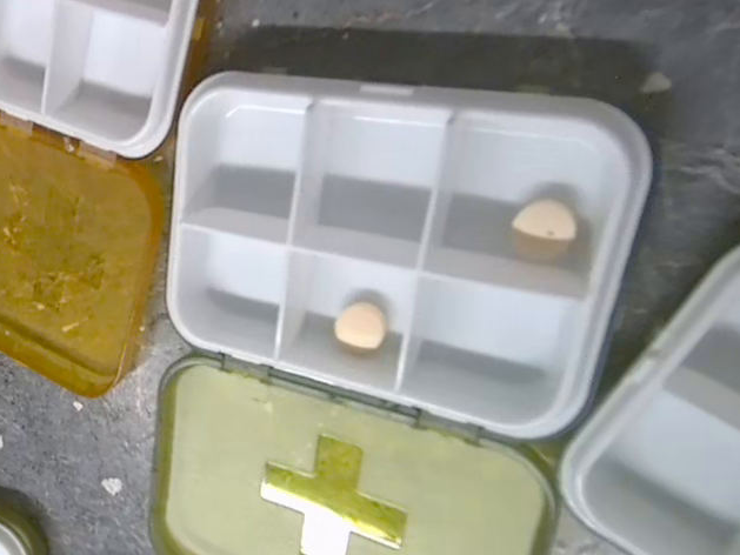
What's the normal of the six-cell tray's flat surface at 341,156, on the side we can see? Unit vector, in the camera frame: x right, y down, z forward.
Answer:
[-0.13, 0.30, -0.95]
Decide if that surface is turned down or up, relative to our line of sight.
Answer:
Down.
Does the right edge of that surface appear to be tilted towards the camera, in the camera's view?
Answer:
Yes.
